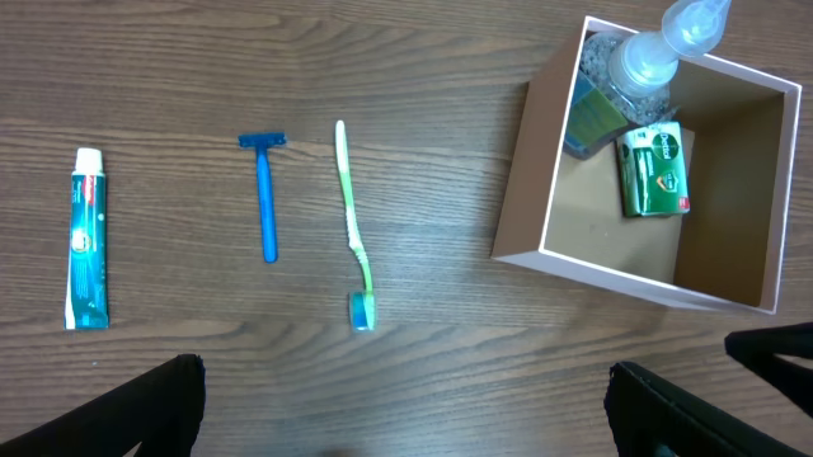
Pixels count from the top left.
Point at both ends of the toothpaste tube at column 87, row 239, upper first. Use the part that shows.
column 87, row 148 and column 87, row 330
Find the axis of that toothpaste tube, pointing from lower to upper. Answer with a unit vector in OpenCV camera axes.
[-0.03, -1.00, 0.04]
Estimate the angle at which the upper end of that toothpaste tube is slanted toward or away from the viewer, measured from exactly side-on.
1° away from the viewer
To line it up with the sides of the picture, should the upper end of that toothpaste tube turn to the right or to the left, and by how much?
0°
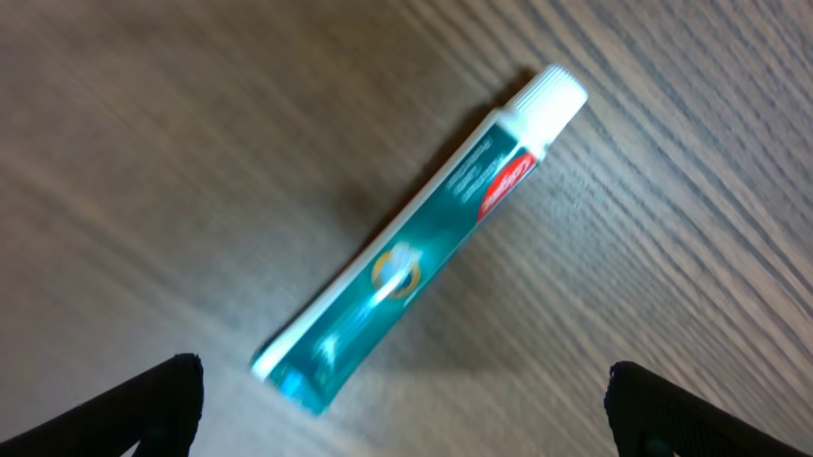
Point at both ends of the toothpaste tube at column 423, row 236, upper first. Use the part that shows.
column 569, row 74 and column 277, row 397
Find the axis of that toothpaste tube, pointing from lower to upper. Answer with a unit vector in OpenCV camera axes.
[0.64, -0.72, -0.28]
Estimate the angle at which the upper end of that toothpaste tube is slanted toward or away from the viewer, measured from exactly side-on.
20° toward the viewer
